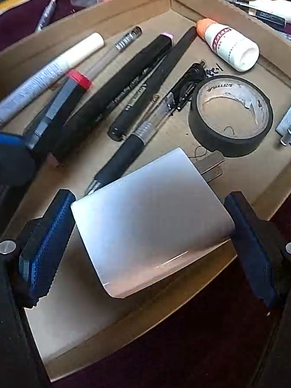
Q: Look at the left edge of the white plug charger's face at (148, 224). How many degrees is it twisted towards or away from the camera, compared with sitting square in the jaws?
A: away by 10°
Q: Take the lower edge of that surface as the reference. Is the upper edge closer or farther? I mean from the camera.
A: farther
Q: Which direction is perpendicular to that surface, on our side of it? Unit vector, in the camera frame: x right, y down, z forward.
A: [-0.17, -0.37, -0.91]
